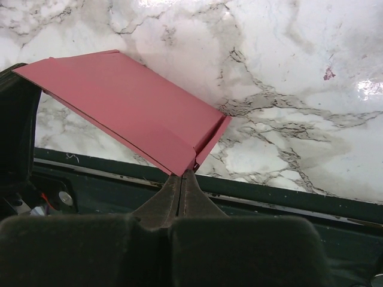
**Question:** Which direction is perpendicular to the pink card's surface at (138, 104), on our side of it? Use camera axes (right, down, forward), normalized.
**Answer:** [0.42, -0.71, -0.57]

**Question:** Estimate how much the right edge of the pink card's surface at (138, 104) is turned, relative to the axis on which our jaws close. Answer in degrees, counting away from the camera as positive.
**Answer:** 26

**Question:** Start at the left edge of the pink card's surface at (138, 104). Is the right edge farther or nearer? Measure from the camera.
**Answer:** farther

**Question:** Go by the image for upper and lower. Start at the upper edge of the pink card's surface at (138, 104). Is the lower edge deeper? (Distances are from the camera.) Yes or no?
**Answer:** no

